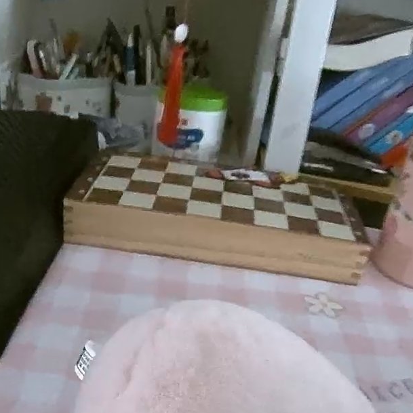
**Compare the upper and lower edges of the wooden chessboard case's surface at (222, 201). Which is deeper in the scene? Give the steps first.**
Normal (right, down, forward): [0.13, -0.89, -0.44]
Result: Upper

